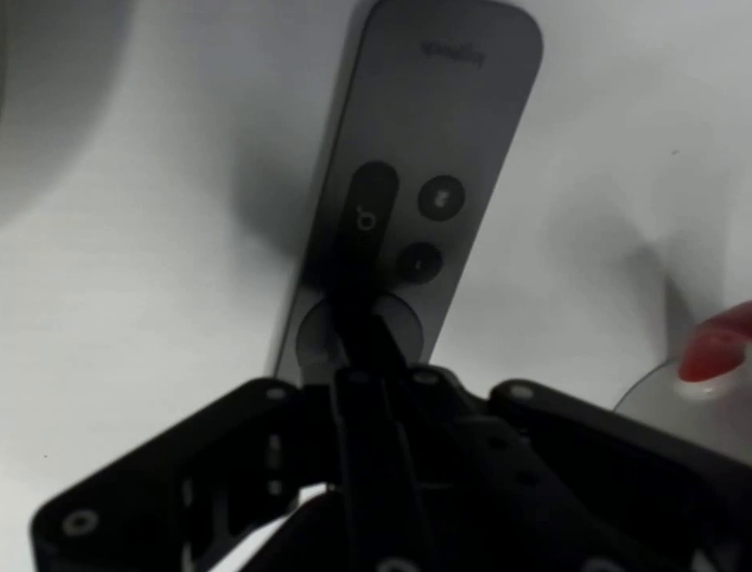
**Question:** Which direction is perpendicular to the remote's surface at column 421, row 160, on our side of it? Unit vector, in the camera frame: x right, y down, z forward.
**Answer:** [0.22, 0.41, -0.88]

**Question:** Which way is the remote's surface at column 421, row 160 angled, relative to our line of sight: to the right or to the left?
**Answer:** To the right

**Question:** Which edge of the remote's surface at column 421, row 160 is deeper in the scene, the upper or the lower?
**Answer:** The lower edge

